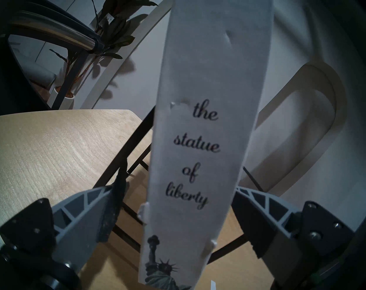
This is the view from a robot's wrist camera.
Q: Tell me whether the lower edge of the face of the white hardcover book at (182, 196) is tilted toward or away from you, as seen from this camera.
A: away
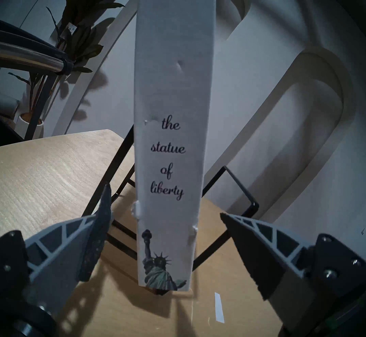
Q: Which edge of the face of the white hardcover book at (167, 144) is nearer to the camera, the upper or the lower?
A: upper
